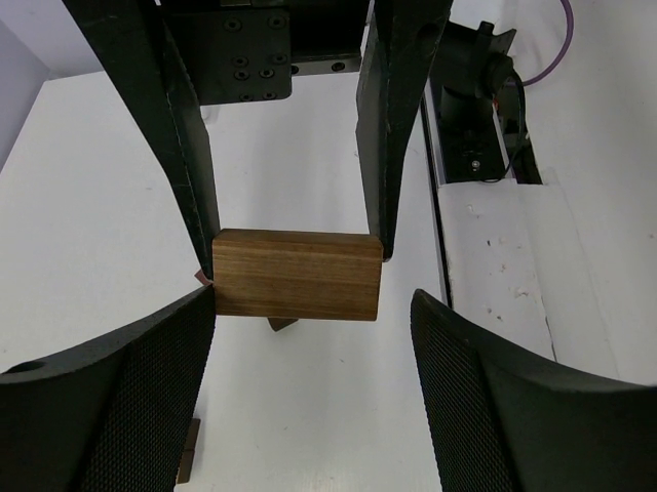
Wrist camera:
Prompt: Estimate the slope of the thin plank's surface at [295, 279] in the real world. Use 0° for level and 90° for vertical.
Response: 46 degrees

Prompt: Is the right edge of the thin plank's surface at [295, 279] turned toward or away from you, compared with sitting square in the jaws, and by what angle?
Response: 0 degrees

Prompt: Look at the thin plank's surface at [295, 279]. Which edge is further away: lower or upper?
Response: the lower edge

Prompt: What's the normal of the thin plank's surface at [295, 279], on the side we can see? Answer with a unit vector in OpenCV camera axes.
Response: [0.00, 0.31, -0.95]

